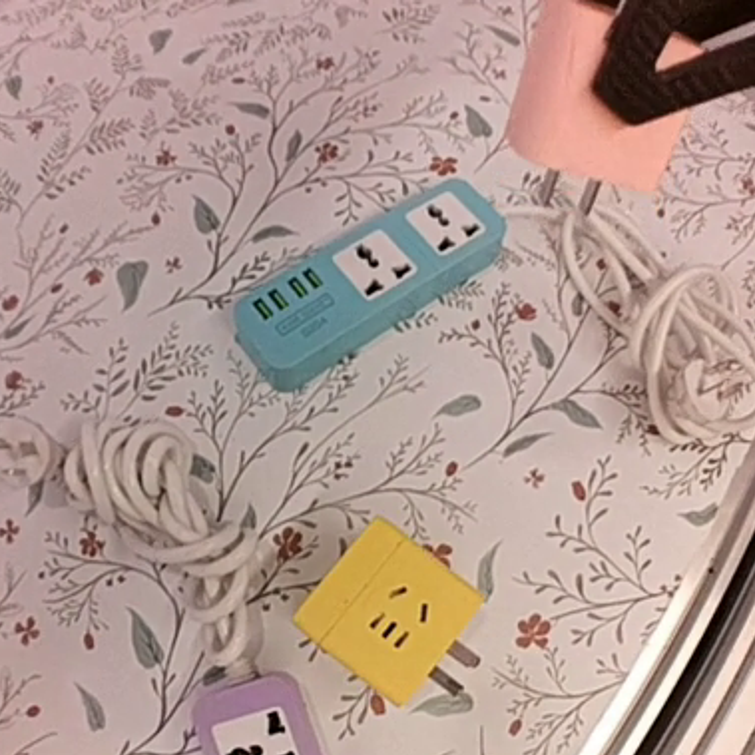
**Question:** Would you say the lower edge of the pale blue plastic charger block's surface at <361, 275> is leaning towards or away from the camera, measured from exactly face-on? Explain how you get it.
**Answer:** Normal (right, down, forward): [0.06, -0.40, -0.92]
Result: Towards

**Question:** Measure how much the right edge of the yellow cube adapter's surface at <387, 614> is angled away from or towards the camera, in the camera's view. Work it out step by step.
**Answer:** Normal (right, down, forward): [0.07, -0.40, -0.91]
Result: Away by 5°

